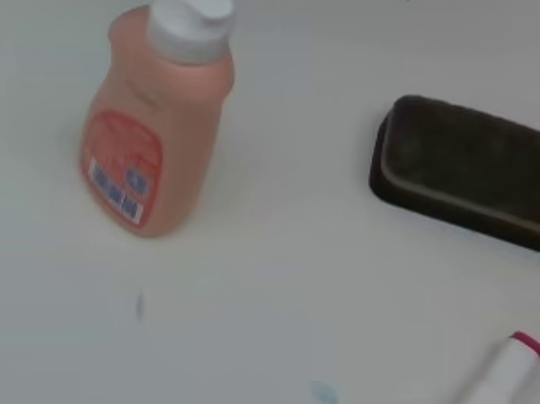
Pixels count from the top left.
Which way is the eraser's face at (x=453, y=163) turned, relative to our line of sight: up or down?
up
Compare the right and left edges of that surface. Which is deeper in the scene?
the right edge
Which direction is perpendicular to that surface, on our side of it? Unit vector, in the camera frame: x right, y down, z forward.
(0.23, -0.51, -0.83)
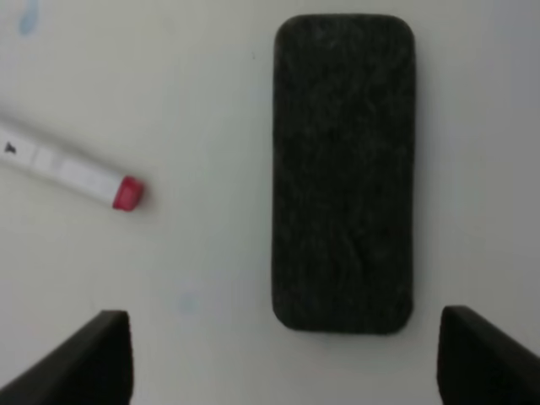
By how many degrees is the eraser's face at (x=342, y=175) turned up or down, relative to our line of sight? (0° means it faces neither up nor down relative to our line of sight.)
0 degrees
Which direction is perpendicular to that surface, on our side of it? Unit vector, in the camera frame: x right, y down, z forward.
(-0.02, 0.05, -1.00)
